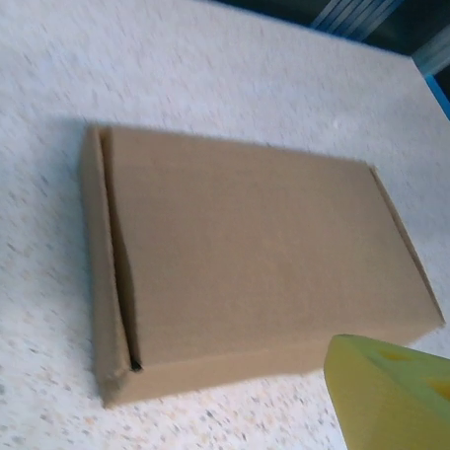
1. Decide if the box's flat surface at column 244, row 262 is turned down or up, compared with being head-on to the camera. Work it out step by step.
Normal (right, down, forward): x=0.54, y=-0.42, z=-0.73
Result: Up
